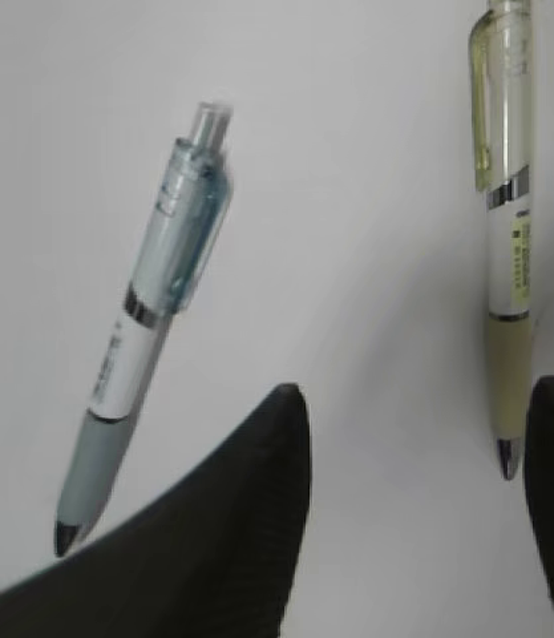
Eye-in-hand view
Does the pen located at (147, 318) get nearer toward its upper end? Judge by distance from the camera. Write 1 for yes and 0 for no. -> 1
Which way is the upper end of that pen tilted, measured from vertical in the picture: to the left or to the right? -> Right
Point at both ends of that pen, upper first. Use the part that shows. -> (221, 104) and (65, 557)
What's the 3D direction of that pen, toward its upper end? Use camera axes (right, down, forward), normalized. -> (0.34, -0.87, -0.36)
